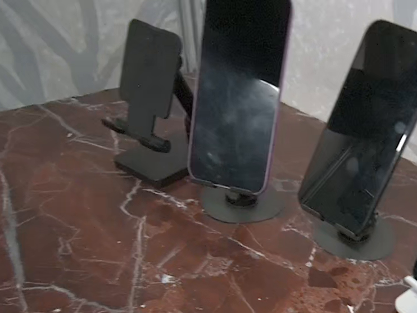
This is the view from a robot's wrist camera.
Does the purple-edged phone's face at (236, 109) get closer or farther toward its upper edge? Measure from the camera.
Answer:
Farther.
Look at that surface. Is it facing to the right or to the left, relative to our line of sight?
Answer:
Left.
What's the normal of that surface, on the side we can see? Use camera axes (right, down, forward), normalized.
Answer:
x=-0.33, y=-0.12, z=-0.94
